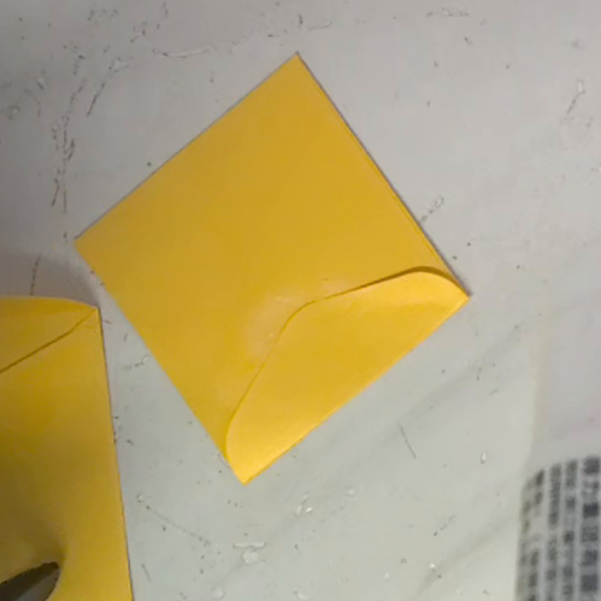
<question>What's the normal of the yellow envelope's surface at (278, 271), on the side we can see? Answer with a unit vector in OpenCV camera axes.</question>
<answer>[-0.39, 0.03, -0.92]</answer>
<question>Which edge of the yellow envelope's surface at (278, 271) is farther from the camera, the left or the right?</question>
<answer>The left edge.</answer>
